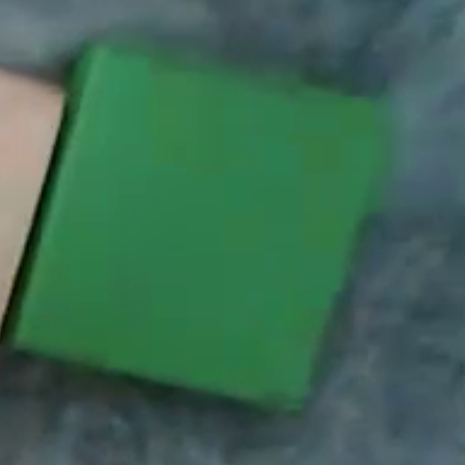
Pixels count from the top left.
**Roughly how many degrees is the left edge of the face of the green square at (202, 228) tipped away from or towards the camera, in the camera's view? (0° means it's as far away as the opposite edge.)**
20 deg towards the camera

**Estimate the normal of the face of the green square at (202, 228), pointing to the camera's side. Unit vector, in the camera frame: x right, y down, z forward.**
(0.37, 0.04, -0.93)

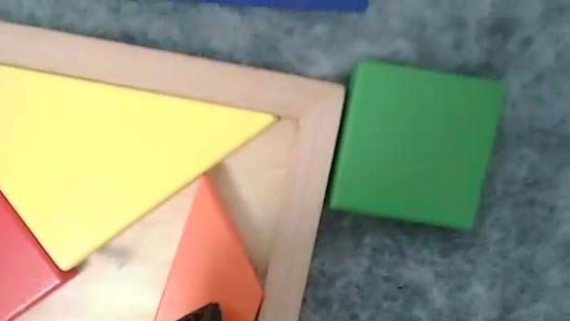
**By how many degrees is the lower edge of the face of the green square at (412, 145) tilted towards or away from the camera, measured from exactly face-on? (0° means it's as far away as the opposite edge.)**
5 deg away from the camera

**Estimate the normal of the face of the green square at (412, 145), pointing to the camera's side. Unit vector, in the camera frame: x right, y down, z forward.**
(0.01, 0.11, -0.99)

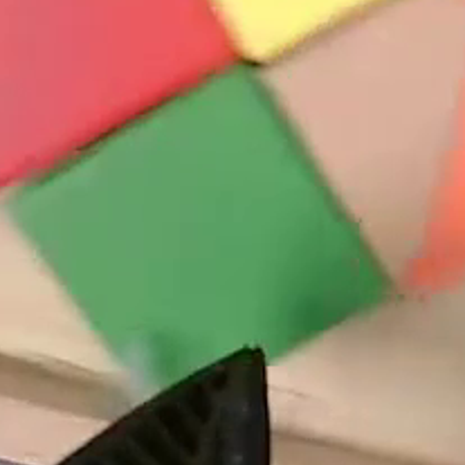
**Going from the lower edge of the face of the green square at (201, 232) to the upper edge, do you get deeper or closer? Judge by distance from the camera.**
closer

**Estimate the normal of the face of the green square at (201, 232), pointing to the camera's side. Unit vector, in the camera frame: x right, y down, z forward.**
(-0.05, 0.37, -0.93)

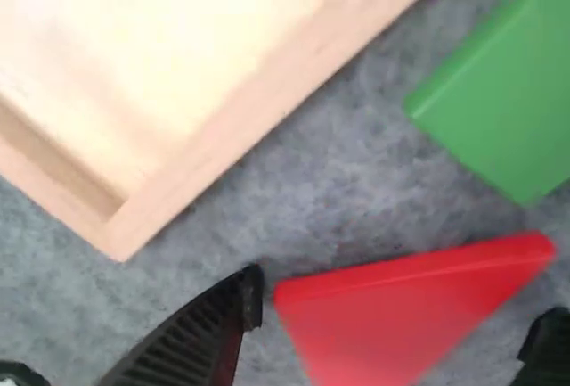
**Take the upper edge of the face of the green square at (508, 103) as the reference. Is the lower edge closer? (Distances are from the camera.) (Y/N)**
N

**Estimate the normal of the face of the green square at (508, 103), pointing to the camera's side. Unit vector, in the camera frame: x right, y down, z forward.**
(-0.06, 0.50, -0.86)

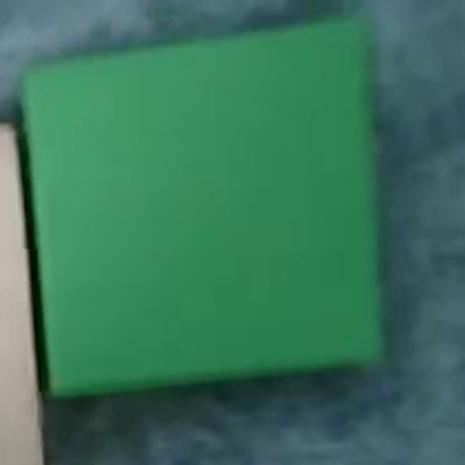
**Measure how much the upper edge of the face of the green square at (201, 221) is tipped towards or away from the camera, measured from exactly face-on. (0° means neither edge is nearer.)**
8 deg away from the camera

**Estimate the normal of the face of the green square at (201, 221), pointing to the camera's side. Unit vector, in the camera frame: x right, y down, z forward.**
(0.15, -0.12, -0.98)

